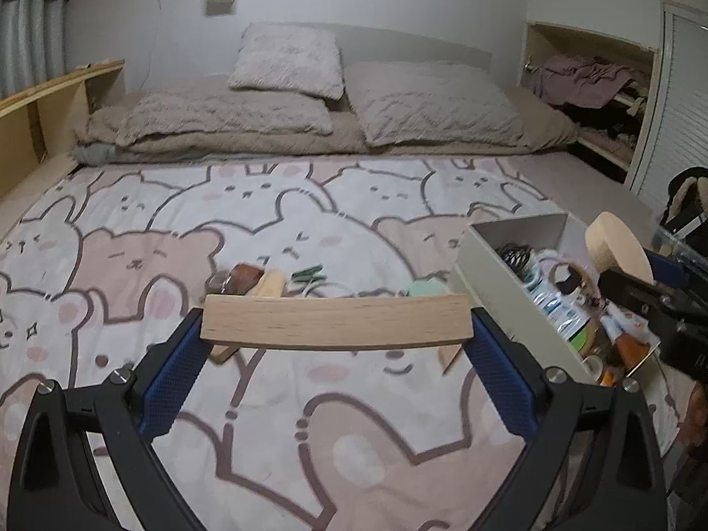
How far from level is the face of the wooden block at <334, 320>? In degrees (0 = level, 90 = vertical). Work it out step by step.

Normal (right, down, forward): (0.01, -0.43, -0.90)
Up: (0.09, -0.75, -0.65)
Result: 24 degrees.

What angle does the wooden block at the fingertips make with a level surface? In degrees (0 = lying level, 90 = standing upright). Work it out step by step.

Ends: left <201, 317>; right <471, 320>
Axis, right to left (right, down, forward): (-1.00, 0.00, -0.01)
Up: (0.09, -0.75, -0.65)
Result: 5 degrees.

